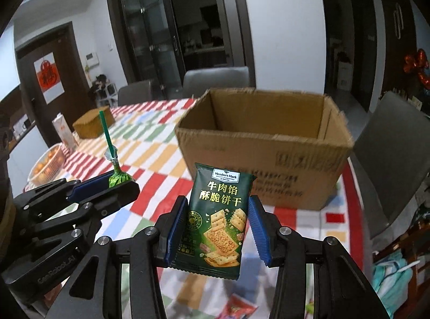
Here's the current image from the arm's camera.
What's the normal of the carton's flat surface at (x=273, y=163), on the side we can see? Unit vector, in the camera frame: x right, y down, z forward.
(-0.33, 0.70, -0.64)
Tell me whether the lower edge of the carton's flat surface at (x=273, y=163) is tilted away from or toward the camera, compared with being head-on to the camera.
away from the camera
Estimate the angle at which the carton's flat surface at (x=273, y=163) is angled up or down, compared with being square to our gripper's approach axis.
down by 31°
